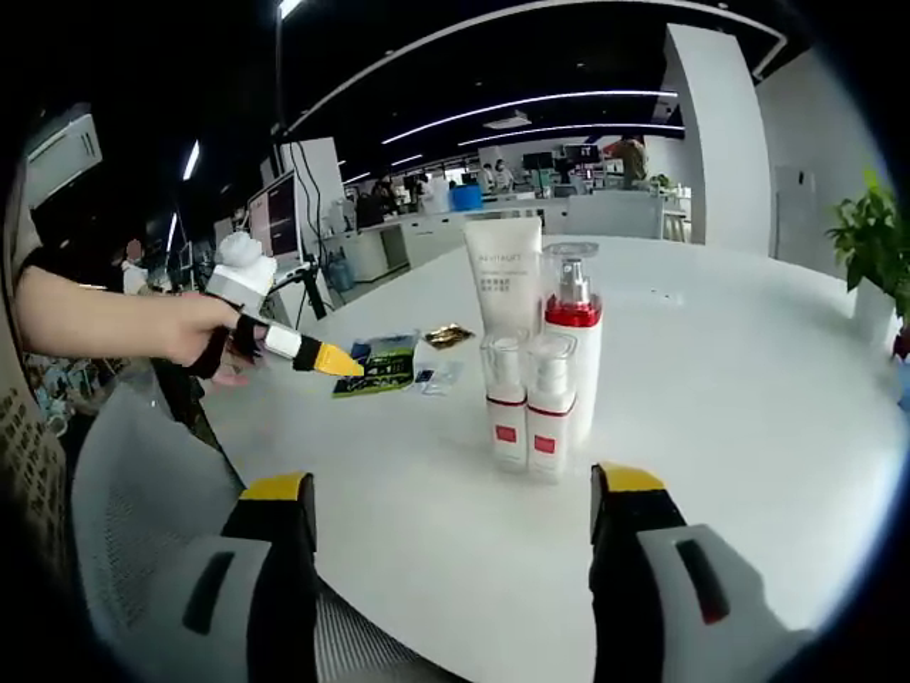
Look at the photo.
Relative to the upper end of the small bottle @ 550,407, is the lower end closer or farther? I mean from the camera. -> farther
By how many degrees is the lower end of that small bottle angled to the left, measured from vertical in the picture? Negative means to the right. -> 4
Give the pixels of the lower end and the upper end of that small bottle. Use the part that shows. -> 544,481 and 553,332
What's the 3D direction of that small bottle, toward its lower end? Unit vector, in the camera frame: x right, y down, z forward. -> [0.13, 0.90, 0.41]
